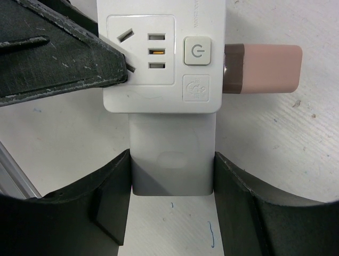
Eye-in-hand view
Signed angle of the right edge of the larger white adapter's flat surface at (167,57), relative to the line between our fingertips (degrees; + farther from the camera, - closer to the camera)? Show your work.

Normal (right, down, forward): x=-0.05, y=0.21, z=-0.98
Line between the fingertips: x=1.00, y=0.00, z=-0.03
Result: -2

